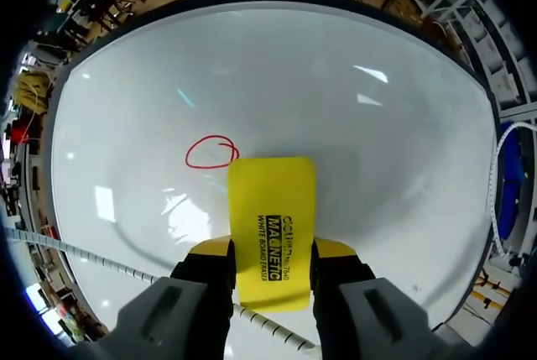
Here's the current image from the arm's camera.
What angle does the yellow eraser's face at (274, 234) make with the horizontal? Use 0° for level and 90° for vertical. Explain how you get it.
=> Normal (right, down, forward): [-0.03, 0.07, -1.00]
Up: [-0.02, 0.08, -1.00]
Result: 1°
